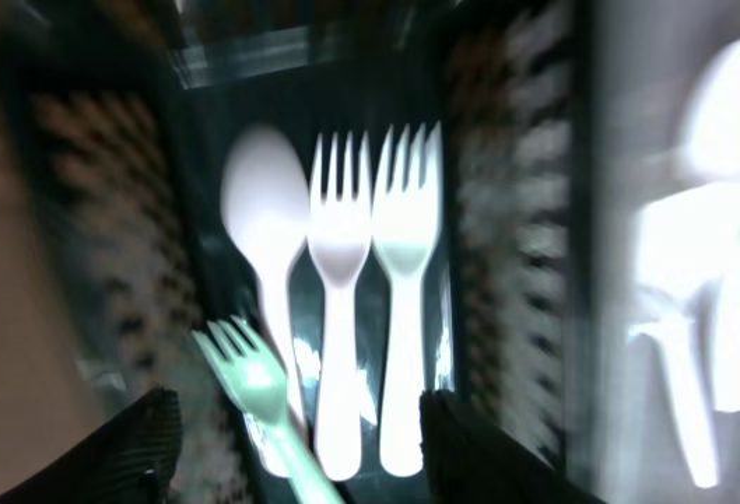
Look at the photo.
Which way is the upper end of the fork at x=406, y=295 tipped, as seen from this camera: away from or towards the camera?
towards
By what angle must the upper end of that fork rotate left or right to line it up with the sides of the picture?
turn it 2 degrees left
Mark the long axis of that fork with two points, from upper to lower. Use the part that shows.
x=412, y=124 and x=398, y=476
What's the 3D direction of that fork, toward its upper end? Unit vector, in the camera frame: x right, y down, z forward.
[0.01, -0.96, -0.29]
